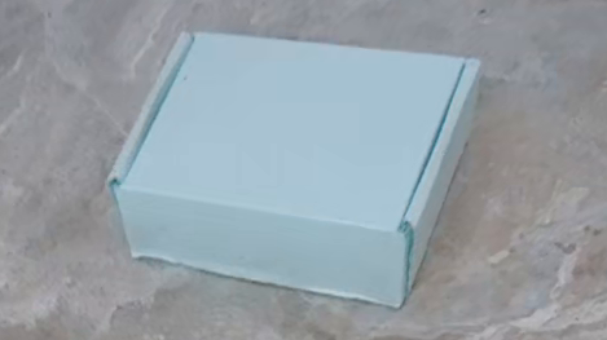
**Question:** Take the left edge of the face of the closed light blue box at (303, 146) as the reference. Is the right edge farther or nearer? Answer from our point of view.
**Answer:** nearer

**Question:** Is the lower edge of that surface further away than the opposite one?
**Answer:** no

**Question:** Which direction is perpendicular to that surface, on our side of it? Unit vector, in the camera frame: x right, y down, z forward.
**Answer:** [-0.11, -0.74, -0.66]

